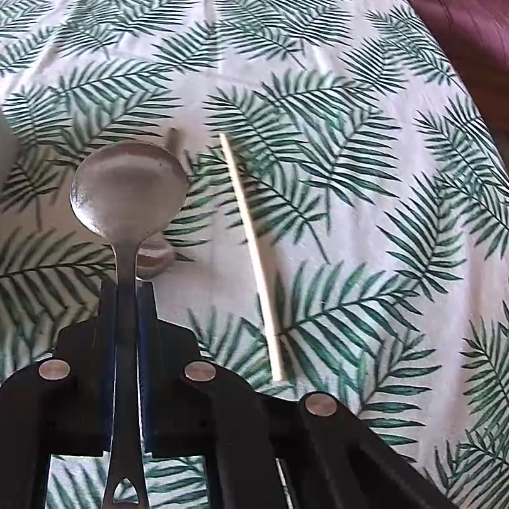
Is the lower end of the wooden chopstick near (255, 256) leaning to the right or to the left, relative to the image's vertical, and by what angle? 13 deg to the right
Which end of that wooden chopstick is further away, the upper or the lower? the upper end
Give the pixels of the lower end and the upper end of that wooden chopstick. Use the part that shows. (280, 381) and (222, 132)
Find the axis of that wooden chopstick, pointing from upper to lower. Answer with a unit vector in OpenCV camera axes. x=0.22, y=0.88, z=-0.42
